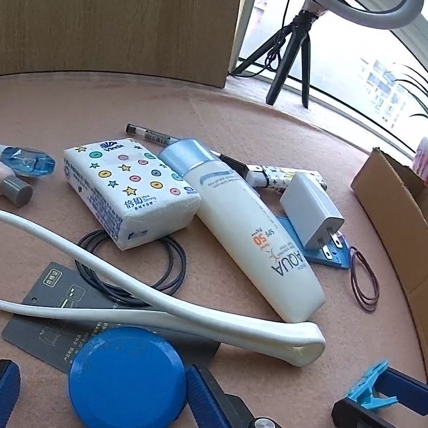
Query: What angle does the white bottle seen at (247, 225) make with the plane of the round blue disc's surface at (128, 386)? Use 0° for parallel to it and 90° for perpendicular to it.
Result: 3°
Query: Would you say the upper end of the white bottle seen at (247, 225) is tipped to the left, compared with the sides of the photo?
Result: yes
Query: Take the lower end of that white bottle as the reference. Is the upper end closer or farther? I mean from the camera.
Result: farther
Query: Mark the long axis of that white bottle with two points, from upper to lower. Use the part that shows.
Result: (174, 139) and (307, 319)
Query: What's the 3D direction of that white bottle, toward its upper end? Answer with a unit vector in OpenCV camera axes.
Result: (-0.56, -0.74, 0.36)
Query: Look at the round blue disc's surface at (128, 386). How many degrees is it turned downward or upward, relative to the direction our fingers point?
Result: up by 35°
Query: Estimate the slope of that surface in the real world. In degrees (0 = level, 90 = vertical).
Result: 10°
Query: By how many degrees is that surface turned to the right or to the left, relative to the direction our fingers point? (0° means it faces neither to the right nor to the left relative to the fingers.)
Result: left by 1°
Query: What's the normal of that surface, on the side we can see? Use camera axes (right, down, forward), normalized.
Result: (0.33, -0.56, -0.76)
